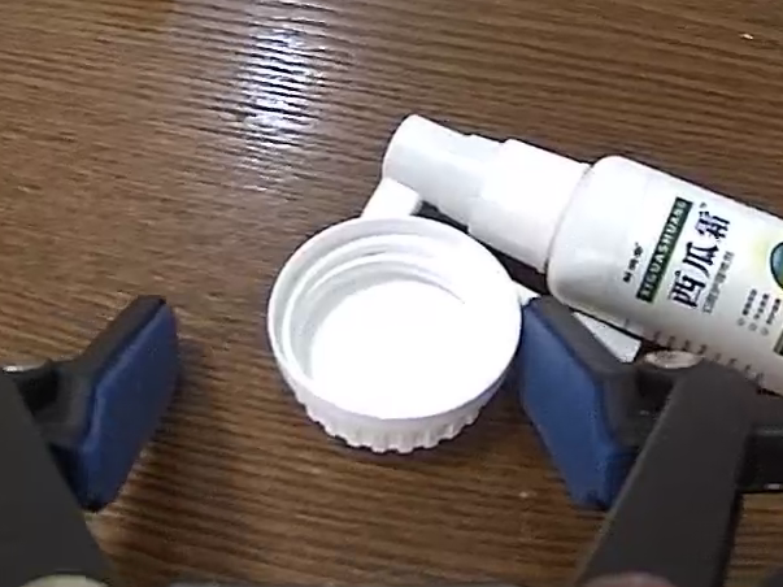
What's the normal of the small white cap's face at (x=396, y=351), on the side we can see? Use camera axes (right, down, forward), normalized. x=-0.02, y=-0.32, z=-0.95
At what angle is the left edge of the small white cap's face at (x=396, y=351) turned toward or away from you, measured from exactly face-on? 1° away.
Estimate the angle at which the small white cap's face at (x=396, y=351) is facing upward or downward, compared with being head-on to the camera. 15° up.
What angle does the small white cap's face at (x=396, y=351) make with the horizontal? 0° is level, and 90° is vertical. 17°.
